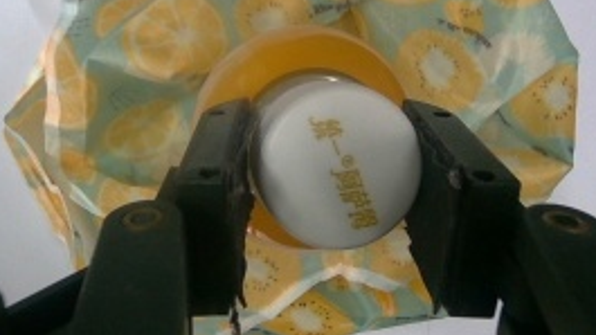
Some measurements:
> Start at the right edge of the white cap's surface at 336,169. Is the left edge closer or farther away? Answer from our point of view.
Closer.
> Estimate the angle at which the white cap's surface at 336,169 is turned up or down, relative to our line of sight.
5 deg down.
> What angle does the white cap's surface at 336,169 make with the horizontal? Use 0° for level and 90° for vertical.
7 deg.
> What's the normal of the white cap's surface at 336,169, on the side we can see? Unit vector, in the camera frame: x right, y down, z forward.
(0.10, 0.08, -0.99)
